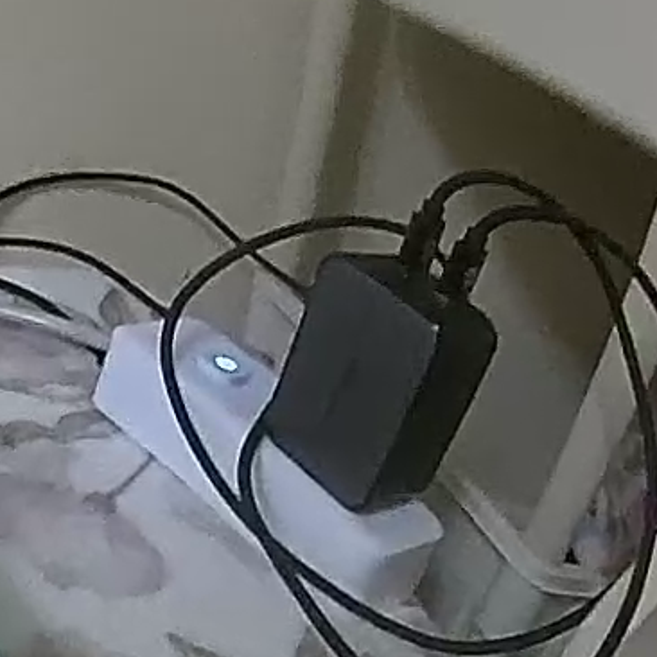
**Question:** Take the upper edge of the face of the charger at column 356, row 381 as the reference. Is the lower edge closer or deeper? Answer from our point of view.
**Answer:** deeper

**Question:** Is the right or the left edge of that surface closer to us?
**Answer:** right

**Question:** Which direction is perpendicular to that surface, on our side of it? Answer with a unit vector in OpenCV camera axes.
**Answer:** (-0.51, 0.13, -0.85)

